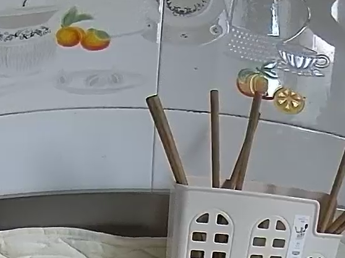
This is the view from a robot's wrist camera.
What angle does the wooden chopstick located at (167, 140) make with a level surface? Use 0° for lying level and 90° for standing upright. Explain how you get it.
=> Ends: upper (151, 95); lower (183, 185)
Axis, lower to upper (right, down, forward): x=-0.29, y=-0.89, z=-0.36
Up: x=0.06, y=-1.00, z=-0.02
Result: 61 degrees
